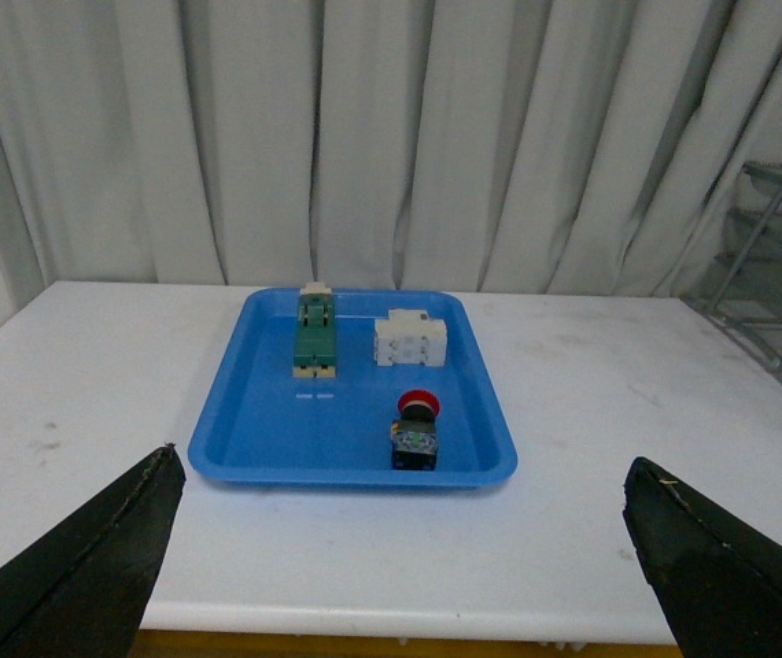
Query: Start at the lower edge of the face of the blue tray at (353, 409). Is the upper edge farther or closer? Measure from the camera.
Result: farther
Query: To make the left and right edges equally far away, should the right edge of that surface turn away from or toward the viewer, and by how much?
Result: turn it 2 deg toward the viewer
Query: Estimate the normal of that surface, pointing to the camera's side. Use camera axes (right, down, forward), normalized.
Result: [0.06, -0.86, -0.50]
